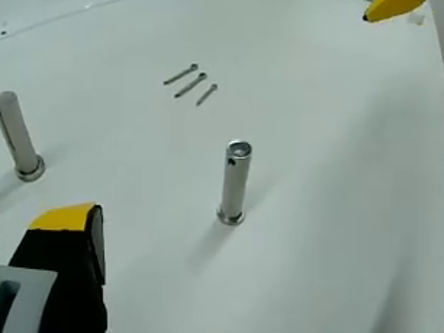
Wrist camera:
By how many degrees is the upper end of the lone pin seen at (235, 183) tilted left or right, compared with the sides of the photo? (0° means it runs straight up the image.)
8° right
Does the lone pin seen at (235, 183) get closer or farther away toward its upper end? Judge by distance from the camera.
closer
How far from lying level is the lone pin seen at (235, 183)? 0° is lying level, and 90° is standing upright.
89°
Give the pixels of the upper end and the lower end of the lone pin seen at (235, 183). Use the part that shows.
(241, 141) and (229, 225)
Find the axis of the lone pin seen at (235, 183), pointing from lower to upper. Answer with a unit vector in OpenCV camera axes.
(0.07, -0.68, -0.73)
